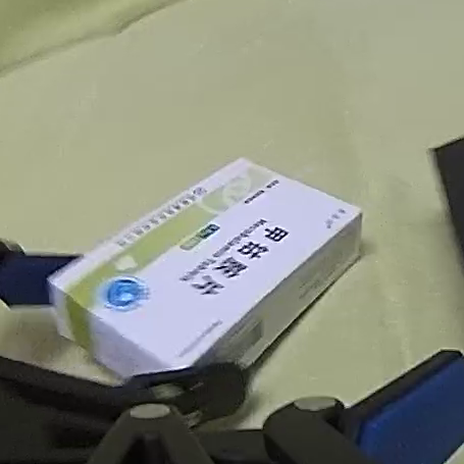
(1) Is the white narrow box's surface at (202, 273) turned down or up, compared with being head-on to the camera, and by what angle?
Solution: Up by 52°.
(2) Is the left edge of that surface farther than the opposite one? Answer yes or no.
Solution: Yes.
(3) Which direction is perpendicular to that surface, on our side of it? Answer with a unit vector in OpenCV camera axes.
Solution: [-0.11, -0.82, -0.57]
